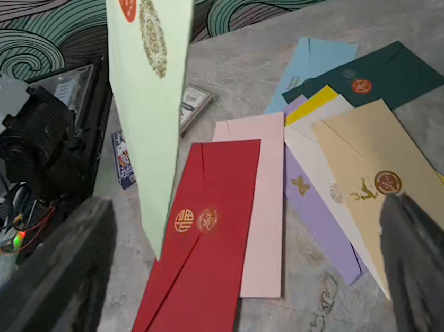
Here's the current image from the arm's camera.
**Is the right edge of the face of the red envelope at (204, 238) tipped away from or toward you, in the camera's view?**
toward me

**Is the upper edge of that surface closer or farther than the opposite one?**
farther

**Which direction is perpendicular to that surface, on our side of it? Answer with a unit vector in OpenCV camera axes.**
(-0.30, -0.58, -0.76)

